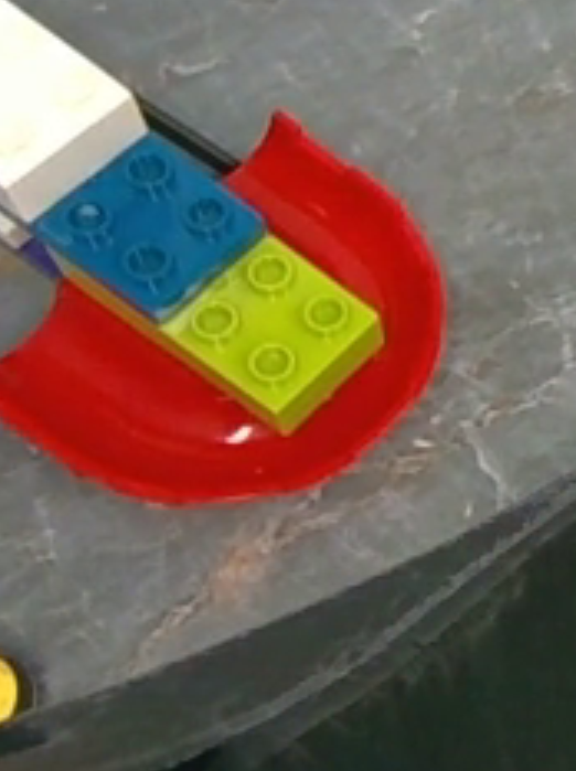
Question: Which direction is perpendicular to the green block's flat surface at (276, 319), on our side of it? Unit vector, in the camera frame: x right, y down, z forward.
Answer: x=-0.13, y=-0.25, z=-0.96

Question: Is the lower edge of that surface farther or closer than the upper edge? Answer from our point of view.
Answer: closer

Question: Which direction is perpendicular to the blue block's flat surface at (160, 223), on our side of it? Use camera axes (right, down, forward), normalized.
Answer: x=-0.08, y=-0.19, z=-0.98

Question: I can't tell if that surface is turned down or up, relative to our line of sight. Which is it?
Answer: up

